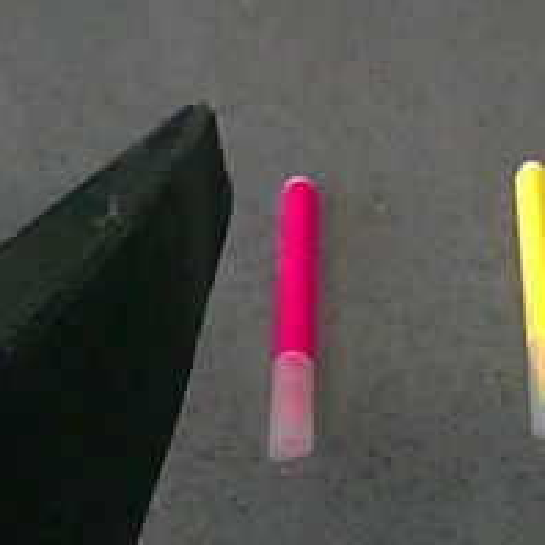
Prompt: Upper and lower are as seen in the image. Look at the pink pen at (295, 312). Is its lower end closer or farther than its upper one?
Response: closer

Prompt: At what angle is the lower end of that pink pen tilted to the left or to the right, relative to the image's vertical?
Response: left by 2°

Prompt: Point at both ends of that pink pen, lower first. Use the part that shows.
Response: (290, 458) and (299, 177)

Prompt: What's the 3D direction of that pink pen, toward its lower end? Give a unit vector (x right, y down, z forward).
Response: x=-0.02, y=0.76, z=-0.65

